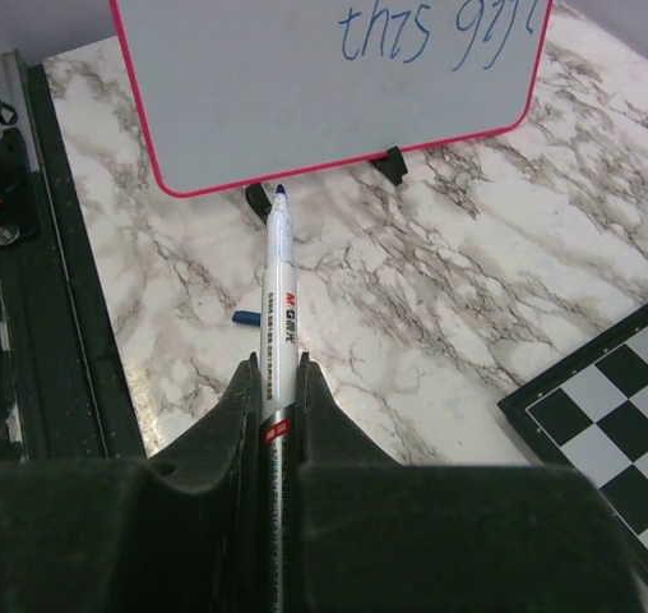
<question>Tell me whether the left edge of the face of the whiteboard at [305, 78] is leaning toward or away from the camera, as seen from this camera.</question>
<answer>Toward.</answer>
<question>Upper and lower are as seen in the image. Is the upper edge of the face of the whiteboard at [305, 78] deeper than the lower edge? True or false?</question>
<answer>False.</answer>
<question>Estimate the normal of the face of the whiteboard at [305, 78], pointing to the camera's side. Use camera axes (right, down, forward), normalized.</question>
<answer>(0.38, 0.56, -0.74)</answer>
